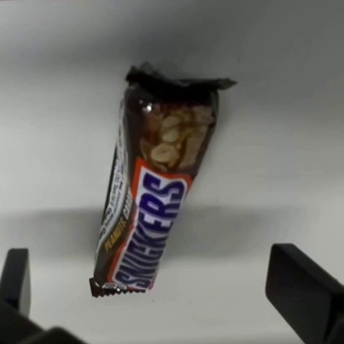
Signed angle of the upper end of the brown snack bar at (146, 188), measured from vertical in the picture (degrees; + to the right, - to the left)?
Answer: 16
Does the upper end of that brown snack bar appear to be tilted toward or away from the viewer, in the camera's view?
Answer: toward the viewer
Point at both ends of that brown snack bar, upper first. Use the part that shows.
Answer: (182, 68) and (113, 302)
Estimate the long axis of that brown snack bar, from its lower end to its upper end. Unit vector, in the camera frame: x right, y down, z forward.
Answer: [0.24, -0.75, -0.62]
